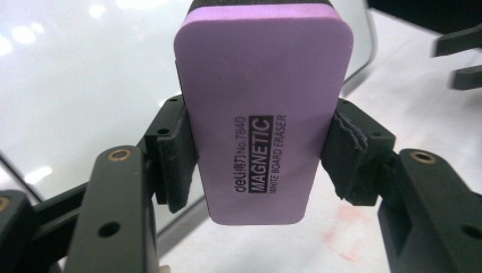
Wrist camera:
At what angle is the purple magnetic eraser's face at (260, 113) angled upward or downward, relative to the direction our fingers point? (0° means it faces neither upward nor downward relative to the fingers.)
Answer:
19° down.
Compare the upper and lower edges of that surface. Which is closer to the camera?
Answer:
Upper.
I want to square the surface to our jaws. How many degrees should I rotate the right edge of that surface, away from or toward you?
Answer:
Turn it 1° away from me.
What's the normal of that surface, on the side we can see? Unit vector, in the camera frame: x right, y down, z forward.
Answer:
x=-0.02, y=0.59, z=-0.81
